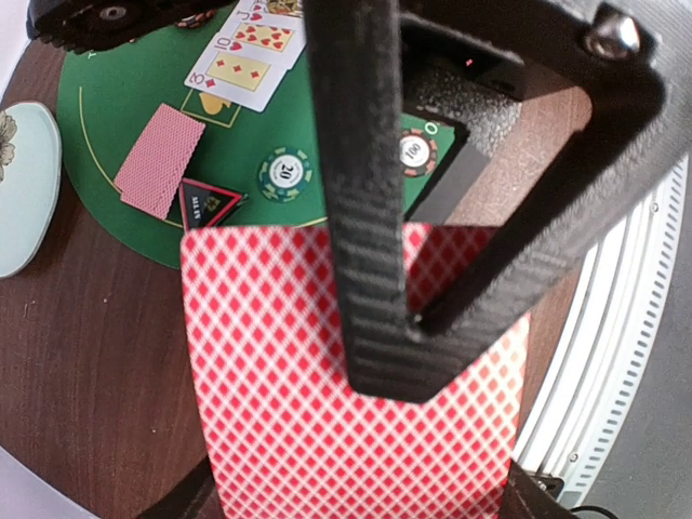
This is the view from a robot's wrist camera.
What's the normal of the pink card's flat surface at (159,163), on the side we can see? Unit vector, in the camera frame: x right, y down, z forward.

x=-0.15, y=-0.09, z=-0.99

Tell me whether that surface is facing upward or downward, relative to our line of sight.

Up.

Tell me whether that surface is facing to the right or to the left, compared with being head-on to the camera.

Left.

